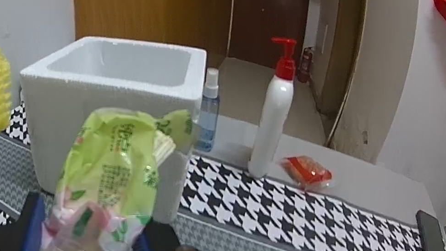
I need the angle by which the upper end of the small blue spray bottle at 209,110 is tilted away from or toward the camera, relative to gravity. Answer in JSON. {"direction": "away", "degrees": 2}
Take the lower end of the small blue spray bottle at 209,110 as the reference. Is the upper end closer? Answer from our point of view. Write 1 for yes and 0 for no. 1
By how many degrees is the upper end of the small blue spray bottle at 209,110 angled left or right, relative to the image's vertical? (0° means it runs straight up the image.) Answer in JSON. {"direction": "right", "degrees": 5}
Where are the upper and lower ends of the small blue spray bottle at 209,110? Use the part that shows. 212,67 and 205,152
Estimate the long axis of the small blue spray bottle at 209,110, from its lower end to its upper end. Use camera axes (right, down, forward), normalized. (0.12, -0.90, -0.43)
